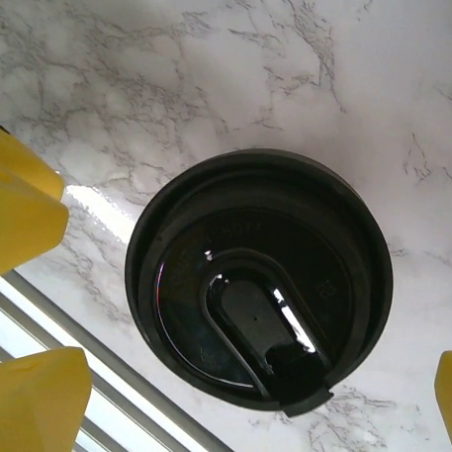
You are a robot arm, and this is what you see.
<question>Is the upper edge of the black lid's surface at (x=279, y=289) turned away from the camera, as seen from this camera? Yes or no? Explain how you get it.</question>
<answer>Normal (right, down, forward): (-0.14, 0.16, -0.98)
Result: no</answer>
